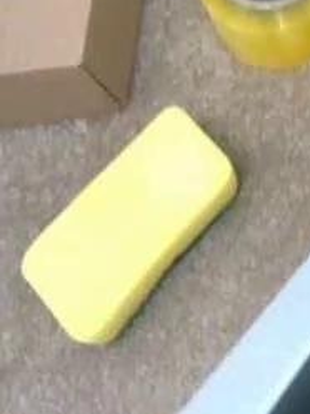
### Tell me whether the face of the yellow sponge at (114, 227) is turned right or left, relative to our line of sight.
left

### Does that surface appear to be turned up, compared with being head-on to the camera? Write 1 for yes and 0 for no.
1

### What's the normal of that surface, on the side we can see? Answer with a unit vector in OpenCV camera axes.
[-0.22, -0.37, -0.90]

